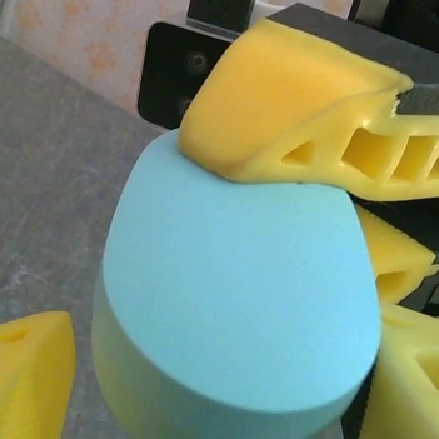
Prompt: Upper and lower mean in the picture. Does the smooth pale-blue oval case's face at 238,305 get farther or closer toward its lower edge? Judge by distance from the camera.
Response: closer

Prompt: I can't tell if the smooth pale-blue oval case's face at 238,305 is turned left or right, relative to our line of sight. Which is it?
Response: right

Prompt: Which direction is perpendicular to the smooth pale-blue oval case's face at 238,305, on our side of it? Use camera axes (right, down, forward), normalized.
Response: (0.22, -0.67, -0.71)

